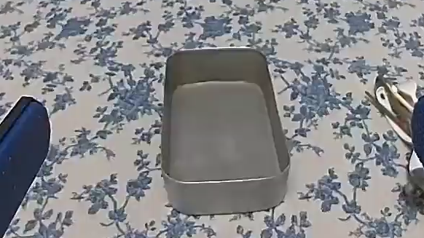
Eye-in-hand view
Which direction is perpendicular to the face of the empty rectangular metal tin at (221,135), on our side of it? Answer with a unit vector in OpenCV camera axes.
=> [-0.02, -0.70, -0.71]
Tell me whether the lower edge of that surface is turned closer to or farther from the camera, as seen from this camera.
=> Closer to the camera.
